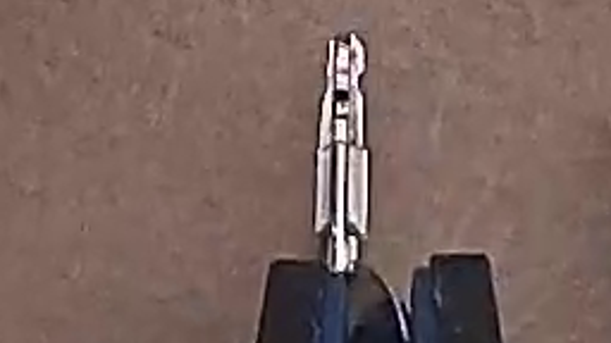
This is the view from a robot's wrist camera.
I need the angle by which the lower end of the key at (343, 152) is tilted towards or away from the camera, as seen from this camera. 22° towards the camera.
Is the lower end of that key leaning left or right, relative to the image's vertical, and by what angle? 1° left.
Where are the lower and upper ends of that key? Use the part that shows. (341, 272) and (345, 32)
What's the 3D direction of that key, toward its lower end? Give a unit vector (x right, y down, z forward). [-0.03, 0.93, -0.37]
